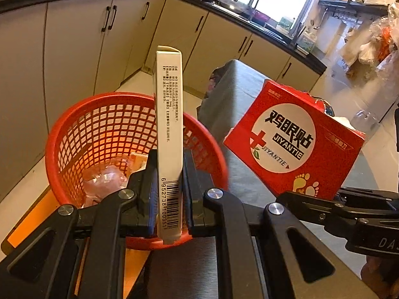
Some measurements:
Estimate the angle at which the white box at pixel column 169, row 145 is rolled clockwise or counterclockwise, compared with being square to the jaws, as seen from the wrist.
1° counterclockwise
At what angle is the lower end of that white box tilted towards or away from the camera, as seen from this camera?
15° away
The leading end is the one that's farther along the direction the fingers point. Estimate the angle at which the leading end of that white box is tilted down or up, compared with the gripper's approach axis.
74° up
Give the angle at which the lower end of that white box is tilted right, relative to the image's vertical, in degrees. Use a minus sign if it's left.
1
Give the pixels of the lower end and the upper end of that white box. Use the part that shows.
column 170, row 244 and column 169, row 45
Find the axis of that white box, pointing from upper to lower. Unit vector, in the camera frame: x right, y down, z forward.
[-0.01, 0.98, 0.21]
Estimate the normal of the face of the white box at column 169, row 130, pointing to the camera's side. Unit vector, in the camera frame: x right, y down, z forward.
[0.33, 0.19, -0.93]
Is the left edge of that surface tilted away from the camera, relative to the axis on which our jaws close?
Nope
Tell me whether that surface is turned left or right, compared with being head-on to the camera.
Right
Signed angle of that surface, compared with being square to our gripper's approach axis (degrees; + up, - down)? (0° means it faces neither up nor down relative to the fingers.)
17
